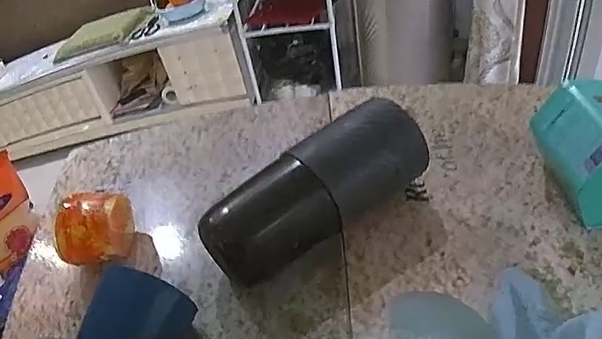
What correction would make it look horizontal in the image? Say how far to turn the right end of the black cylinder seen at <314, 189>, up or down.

turn it 36 deg down

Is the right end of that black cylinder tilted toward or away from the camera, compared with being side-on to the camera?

away

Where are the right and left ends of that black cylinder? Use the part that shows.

<414, 121> and <217, 263>

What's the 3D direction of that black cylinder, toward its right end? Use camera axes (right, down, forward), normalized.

[0.77, -0.56, 0.31]

